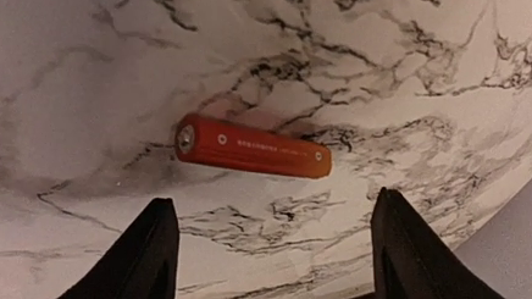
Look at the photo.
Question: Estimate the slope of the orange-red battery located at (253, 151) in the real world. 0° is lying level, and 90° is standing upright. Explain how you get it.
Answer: Ends: right (331, 165); left (175, 133)
Axis, left to right (right, down, forward): [0.75, 0.16, 0.64]
Up: [0.37, 0.75, -0.55]
Result: 3 degrees

